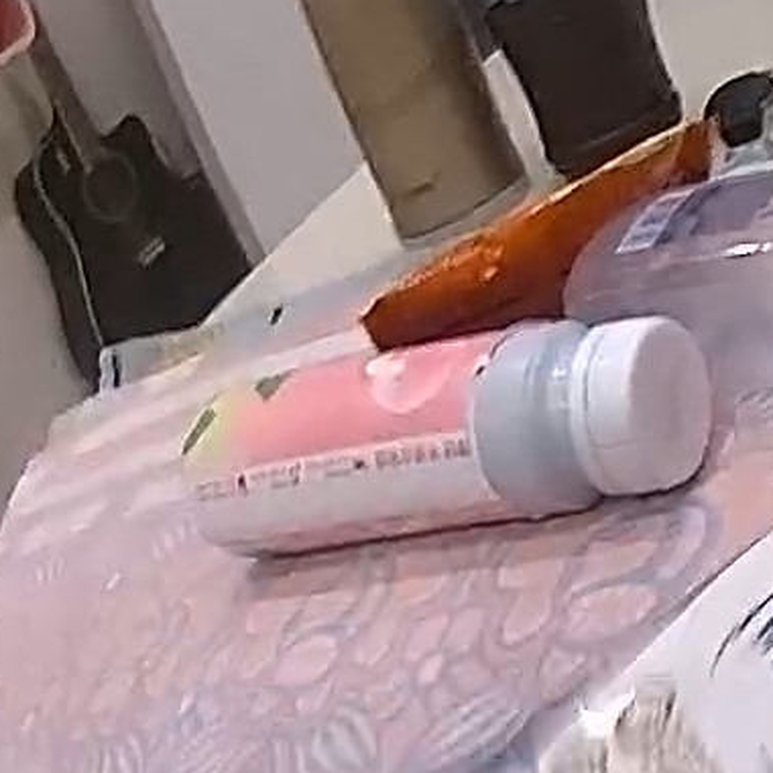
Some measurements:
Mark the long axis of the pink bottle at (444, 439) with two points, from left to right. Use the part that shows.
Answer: (182, 486) and (712, 401)
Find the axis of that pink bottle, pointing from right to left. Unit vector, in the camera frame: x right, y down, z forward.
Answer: (-0.74, 0.12, 0.66)
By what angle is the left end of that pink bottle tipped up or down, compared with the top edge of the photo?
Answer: 9° down
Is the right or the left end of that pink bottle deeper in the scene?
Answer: the left end
